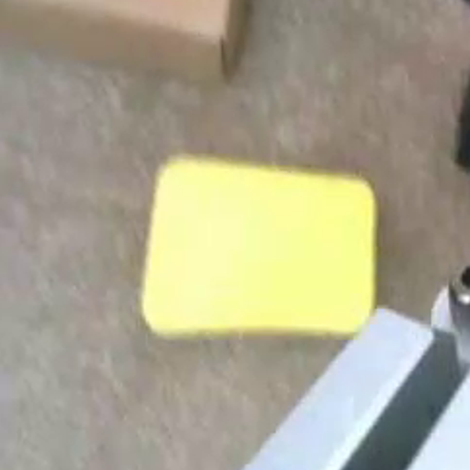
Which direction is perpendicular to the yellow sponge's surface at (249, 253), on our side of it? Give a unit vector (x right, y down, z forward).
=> x=0.01, y=-0.18, z=-0.98
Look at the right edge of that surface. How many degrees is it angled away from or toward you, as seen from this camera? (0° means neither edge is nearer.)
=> 2 degrees away.
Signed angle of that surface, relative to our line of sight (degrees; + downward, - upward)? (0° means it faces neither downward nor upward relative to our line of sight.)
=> -9
